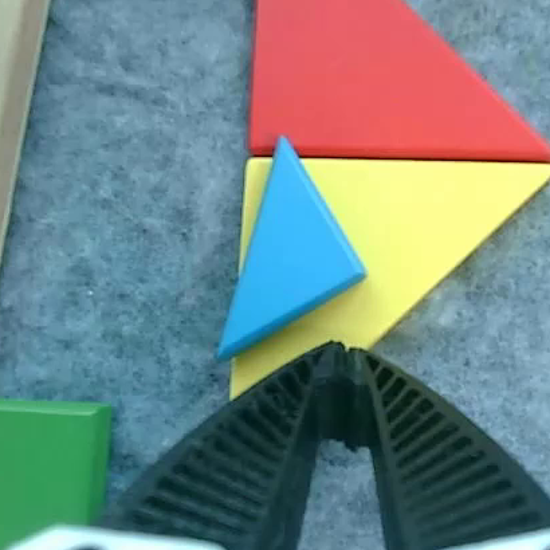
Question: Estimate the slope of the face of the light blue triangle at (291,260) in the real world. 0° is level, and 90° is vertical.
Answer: 5°

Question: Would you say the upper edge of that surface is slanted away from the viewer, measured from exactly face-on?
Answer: yes

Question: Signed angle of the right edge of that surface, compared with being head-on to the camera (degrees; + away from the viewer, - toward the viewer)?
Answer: -16

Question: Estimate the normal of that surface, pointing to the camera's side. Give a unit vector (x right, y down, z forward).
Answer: (-0.29, -0.14, -0.95)

